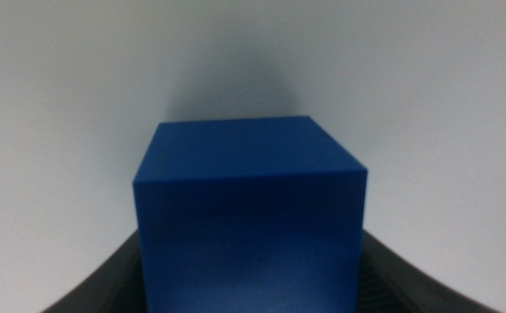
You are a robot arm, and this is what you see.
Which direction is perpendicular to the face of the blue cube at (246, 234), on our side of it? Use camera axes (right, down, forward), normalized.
[0.10, 0.23, -0.97]

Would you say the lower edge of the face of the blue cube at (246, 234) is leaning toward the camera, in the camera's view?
No.

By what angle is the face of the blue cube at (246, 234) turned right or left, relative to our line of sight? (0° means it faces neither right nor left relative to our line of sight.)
5 degrees right.

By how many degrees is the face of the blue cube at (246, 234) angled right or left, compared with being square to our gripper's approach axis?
2 degrees right.

